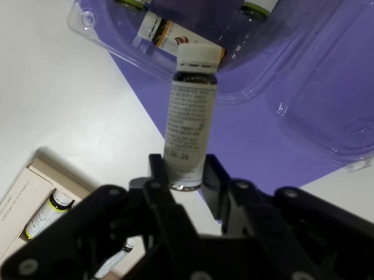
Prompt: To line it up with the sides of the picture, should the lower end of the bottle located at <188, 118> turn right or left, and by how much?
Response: Turn it 6° right.

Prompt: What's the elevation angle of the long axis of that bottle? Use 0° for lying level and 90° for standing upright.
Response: 12°.

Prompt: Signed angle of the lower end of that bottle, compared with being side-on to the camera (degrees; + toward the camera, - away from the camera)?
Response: -5

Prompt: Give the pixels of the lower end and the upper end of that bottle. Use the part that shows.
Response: <180, 191> and <197, 41>

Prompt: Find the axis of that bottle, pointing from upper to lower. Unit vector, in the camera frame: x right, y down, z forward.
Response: (-0.11, 0.98, 0.16)

